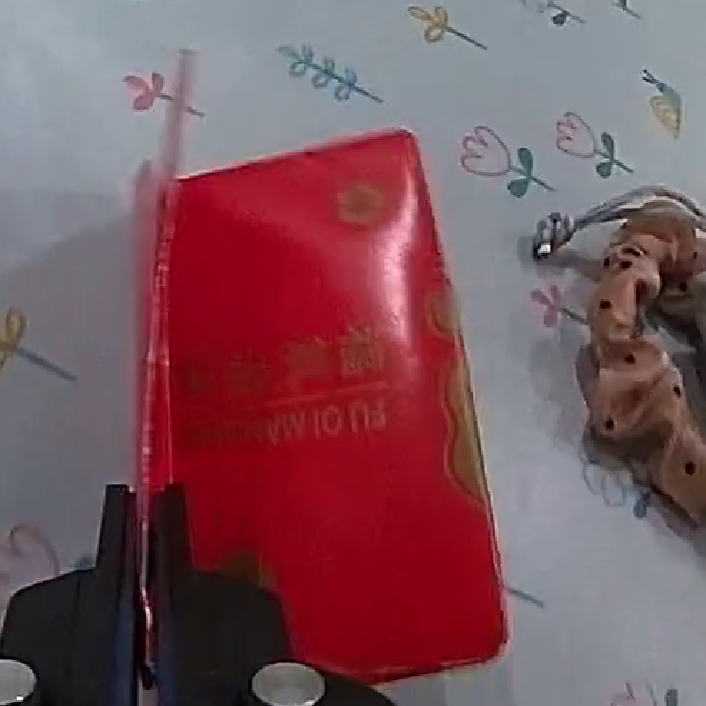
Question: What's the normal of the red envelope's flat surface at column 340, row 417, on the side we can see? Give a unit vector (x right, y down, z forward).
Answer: (-0.01, -0.31, -0.95)

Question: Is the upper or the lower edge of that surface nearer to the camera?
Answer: The lower edge

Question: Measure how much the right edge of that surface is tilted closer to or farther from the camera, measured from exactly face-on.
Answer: Closer to the camera by 1°

